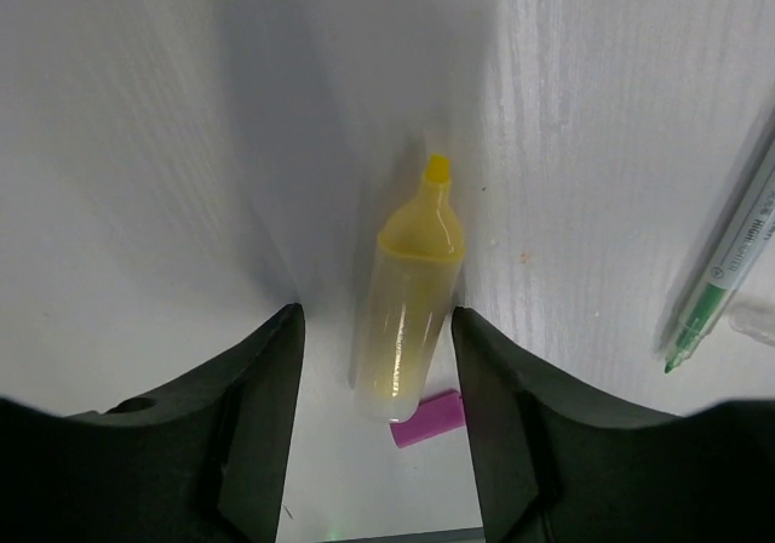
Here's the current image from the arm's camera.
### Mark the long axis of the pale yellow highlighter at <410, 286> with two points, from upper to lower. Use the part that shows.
<440, 155> and <378, 419>

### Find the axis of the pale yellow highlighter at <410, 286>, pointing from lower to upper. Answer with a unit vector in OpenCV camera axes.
[0.16, -0.80, -0.58]

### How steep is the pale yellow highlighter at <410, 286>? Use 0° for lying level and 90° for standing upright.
5°

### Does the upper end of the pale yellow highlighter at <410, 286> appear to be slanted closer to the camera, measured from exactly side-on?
yes

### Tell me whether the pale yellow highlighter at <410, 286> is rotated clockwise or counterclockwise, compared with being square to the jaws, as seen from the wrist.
CW

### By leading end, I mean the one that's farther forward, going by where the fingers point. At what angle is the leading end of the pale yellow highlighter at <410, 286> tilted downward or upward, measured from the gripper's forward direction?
75° up

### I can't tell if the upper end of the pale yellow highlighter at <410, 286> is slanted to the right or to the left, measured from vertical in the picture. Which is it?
right

